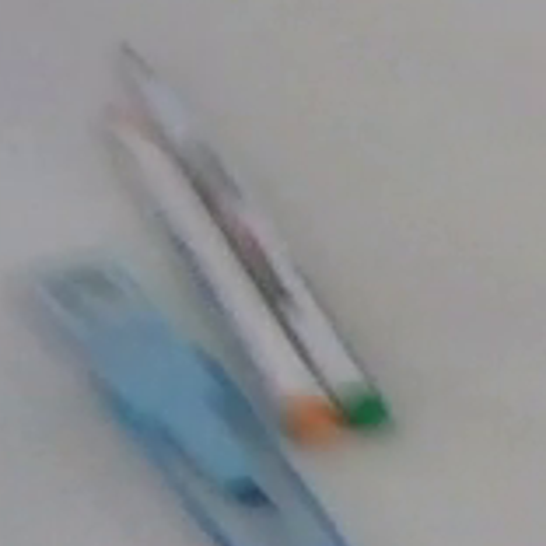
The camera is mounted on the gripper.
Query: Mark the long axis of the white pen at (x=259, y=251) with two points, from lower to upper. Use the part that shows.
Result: (x=375, y=427) and (x=125, y=50)
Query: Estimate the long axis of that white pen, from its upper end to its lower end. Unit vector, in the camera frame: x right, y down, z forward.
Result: x=0.34, y=0.65, z=-0.68
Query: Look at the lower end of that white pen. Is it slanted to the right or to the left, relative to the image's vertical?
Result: right
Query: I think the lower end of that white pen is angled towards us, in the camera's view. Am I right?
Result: yes
